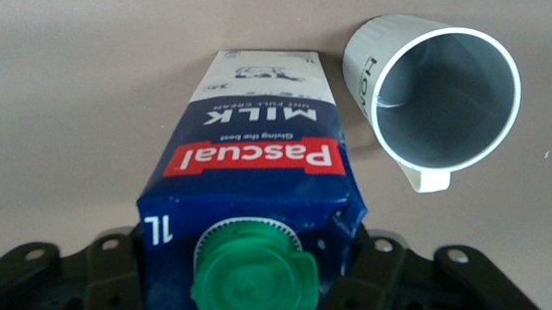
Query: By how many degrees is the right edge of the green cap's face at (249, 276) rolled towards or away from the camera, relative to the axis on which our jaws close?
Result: Away from the camera by 1°.
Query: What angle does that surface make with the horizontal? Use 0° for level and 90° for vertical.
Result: 6°.
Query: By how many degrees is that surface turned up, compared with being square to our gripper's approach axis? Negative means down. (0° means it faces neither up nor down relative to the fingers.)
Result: -4
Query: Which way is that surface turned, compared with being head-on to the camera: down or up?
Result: Down.
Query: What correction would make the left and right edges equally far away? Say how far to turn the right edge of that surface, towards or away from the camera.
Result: Turn it away from the camera by 4°.
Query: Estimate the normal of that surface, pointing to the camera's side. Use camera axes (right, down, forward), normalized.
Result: (0.00, 0.35, -0.94)
